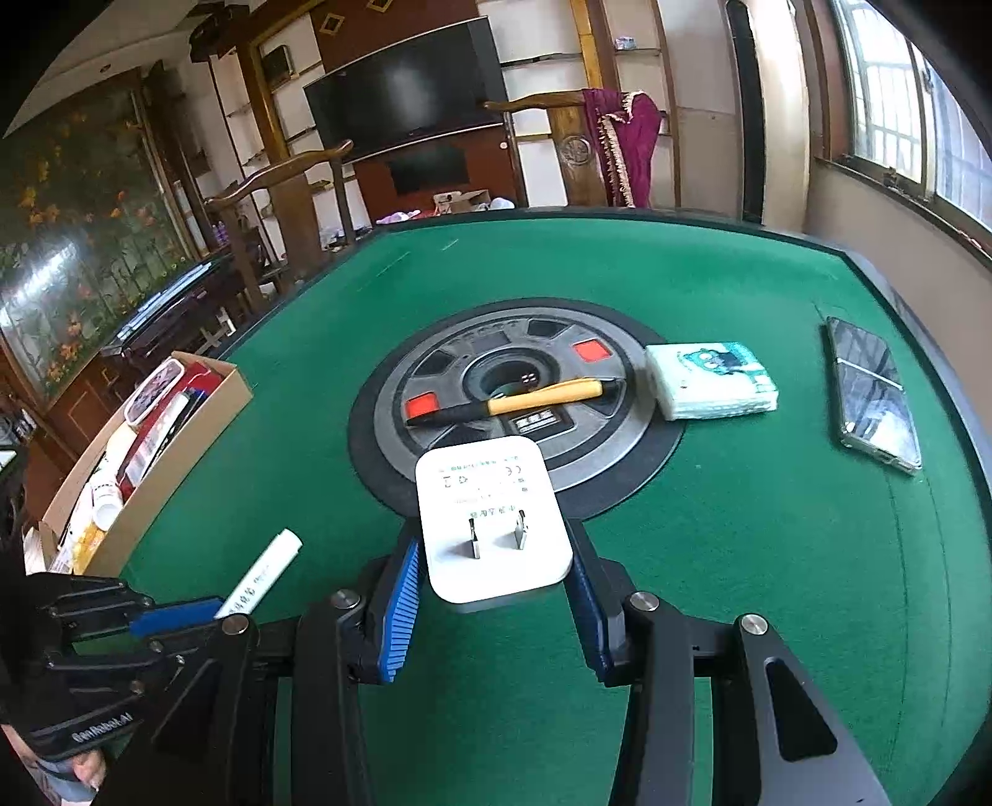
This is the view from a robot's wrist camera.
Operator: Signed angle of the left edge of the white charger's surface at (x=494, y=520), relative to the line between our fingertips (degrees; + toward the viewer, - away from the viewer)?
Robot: -1
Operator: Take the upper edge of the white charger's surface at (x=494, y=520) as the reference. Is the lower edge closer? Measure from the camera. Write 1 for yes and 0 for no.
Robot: 1
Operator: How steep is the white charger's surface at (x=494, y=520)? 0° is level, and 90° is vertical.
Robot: 12°
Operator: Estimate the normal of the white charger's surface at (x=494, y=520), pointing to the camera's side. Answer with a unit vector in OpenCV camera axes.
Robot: [0.00, -0.68, -0.74]
